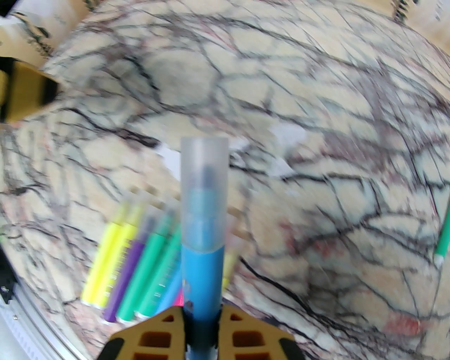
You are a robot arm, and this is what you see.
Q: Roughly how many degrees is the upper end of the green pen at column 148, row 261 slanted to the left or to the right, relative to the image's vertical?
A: To the right by 24°.
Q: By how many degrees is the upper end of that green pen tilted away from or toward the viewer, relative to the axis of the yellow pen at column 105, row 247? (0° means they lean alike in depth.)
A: Away from the viewer by 1°.
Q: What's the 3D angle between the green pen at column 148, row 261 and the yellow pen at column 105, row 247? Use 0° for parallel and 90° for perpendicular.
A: 1°.
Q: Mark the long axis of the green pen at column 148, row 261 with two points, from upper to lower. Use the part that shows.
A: column 176, row 199 and column 122, row 322
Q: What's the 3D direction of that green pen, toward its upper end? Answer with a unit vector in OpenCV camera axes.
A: (0.37, -0.88, 0.29)
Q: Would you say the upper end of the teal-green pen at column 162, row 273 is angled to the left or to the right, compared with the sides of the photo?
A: To the right.
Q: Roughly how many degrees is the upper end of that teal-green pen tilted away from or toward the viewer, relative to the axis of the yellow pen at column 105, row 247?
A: Toward the viewer by 1°.
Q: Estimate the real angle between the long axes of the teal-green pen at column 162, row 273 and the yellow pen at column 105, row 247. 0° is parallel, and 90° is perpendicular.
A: 2°.
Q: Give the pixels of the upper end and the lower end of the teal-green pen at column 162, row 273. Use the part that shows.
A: column 182, row 226 and column 144, row 318
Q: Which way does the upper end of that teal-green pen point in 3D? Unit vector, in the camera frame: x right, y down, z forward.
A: (0.35, -0.90, 0.25)
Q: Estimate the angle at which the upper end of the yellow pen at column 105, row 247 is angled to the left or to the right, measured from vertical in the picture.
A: To the right by 22°.
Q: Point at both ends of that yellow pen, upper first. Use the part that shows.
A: column 130, row 191 and column 84, row 303
